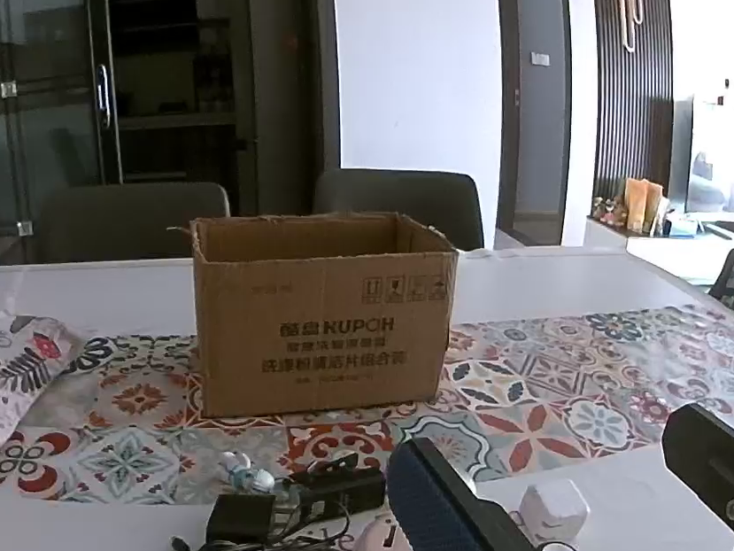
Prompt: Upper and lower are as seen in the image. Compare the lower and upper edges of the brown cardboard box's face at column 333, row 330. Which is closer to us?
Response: the upper edge

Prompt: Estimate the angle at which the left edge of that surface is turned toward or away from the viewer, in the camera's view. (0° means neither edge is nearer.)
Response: 11° toward the viewer

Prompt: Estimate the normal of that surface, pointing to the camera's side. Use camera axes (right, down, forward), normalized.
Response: [0.23, 0.38, -0.89]

